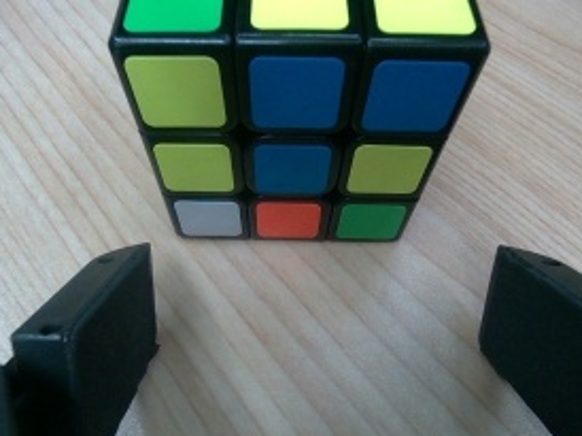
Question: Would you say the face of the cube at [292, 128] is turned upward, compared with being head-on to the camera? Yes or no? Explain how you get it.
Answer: Normal (right, down, forward): [0.01, 0.83, -0.55]
Result: no

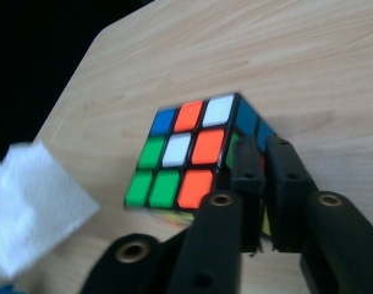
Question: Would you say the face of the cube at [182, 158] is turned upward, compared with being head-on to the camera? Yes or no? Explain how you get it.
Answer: Normal (right, down, forward): [-0.61, -0.46, -0.65]
Result: yes

